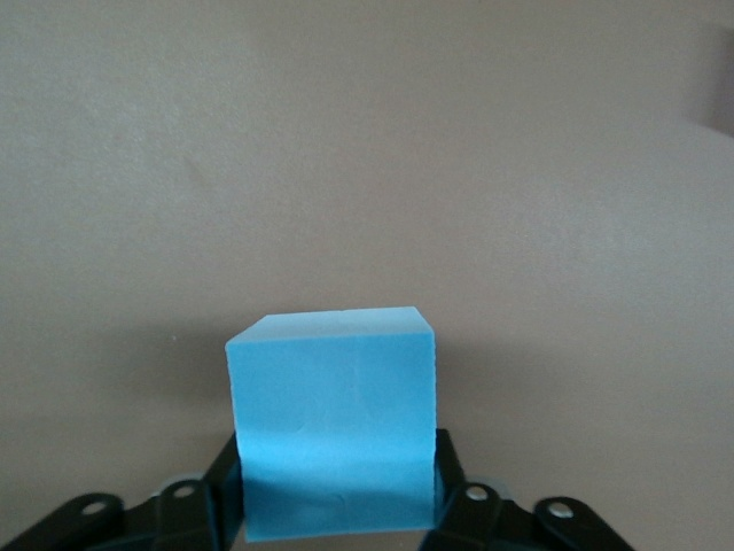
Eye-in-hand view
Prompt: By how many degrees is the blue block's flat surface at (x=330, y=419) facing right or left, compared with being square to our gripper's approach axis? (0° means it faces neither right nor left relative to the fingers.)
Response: 4 deg right

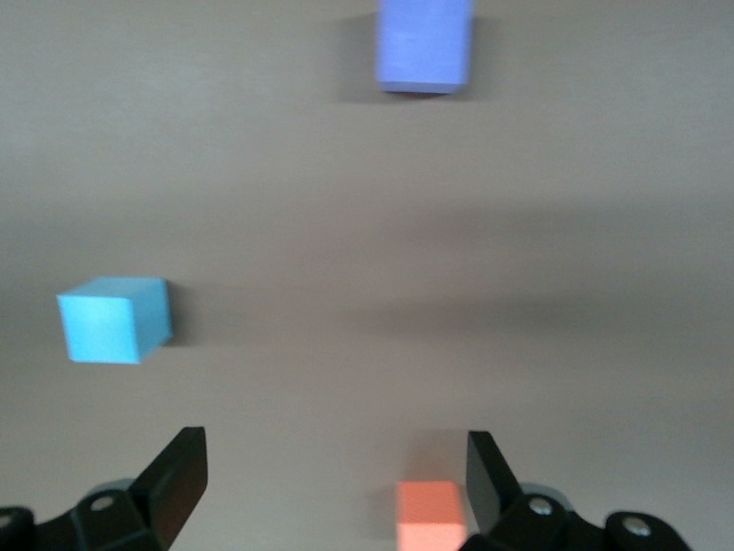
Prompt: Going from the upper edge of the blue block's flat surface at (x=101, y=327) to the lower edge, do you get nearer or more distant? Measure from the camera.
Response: more distant

